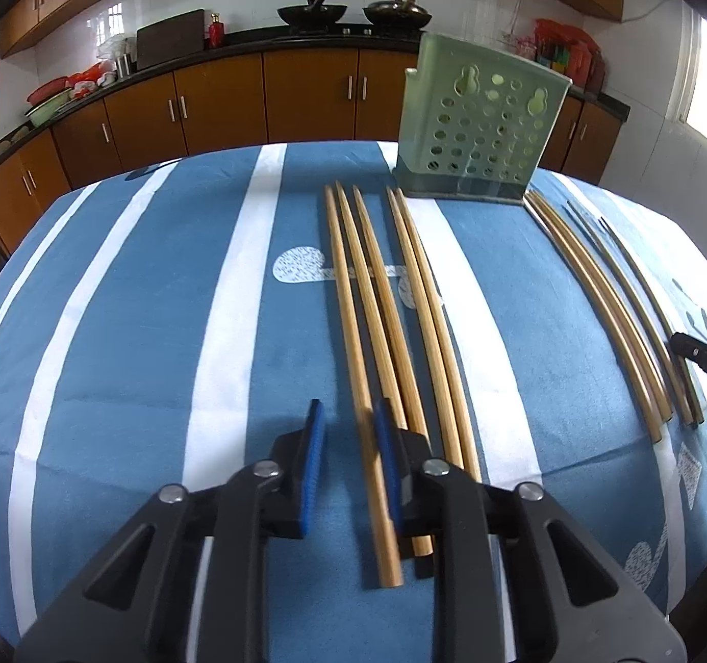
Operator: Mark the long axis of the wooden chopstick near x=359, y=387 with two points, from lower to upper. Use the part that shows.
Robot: x=391, y=587 and x=327, y=185
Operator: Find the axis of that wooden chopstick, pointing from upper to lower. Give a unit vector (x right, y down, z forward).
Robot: x=0.13, y=0.81, z=-0.57
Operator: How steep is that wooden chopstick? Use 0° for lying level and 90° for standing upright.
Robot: 0°
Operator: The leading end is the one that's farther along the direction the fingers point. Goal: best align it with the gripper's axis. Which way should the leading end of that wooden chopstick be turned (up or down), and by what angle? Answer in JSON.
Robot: {"turn": "down", "degrees": 39}
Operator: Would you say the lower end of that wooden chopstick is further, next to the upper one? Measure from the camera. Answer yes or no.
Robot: no
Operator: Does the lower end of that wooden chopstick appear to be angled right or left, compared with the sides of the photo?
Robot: right
